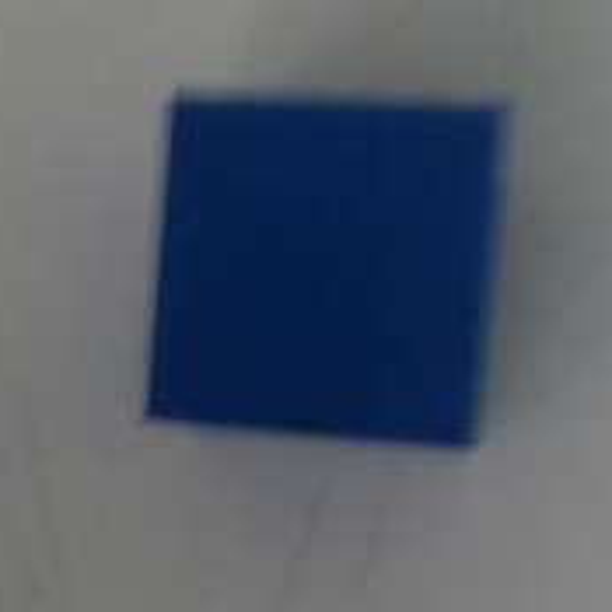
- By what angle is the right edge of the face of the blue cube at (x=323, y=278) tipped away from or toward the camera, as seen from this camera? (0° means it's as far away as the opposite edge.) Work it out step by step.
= Normal (right, down, forward): x=-0.16, y=-0.14, z=-0.98
Result: 9 degrees toward
